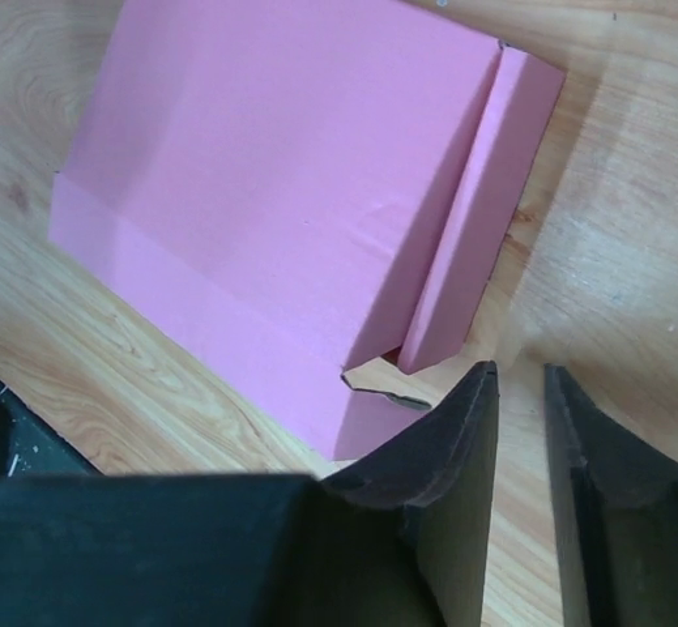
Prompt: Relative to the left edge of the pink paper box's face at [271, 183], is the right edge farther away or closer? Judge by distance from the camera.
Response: Closer.

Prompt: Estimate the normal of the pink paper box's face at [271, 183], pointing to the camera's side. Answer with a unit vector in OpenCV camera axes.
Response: (-0.63, 0.00, -0.77)

